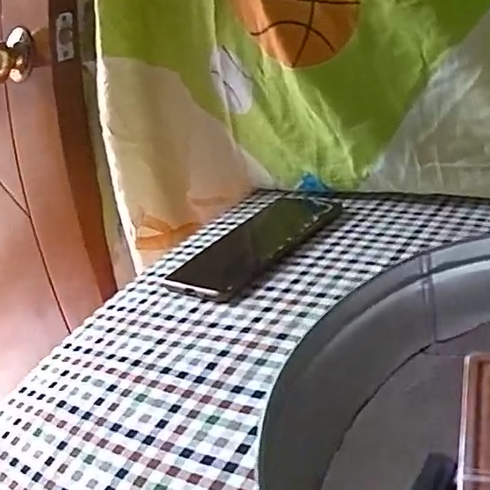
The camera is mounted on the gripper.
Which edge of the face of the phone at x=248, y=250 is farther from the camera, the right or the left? left
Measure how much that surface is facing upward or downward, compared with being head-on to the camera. up by 65°
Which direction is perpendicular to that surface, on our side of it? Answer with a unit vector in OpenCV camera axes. (-0.22, -0.89, -0.40)
